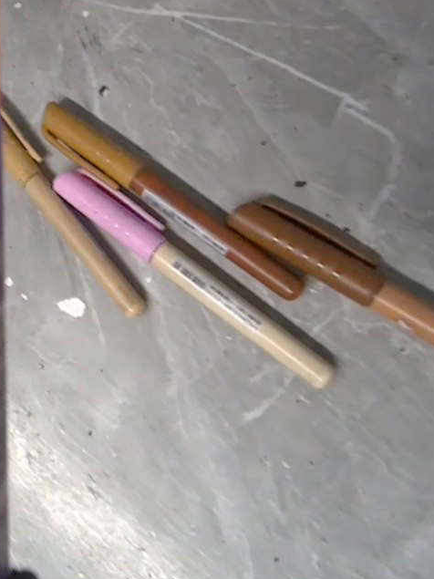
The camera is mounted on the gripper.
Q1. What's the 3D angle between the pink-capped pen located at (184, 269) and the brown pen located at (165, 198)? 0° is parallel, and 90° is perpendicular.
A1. 1 degree

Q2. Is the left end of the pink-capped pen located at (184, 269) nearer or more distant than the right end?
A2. more distant

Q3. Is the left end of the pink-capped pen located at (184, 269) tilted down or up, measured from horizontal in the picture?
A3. up

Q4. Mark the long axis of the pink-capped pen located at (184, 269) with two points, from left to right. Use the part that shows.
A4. (59, 172) and (328, 381)

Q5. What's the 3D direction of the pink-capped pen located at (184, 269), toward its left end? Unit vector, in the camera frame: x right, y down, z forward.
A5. [-0.78, -0.61, 0.13]

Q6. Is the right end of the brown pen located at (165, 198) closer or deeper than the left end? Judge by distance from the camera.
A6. closer

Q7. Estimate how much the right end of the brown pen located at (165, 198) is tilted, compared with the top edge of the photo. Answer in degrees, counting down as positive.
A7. 35

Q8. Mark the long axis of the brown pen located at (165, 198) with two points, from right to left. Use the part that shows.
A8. (301, 293) and (42, 114)

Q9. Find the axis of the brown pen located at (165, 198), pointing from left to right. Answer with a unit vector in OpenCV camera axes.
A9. [0.79, 0.60, -0.12]

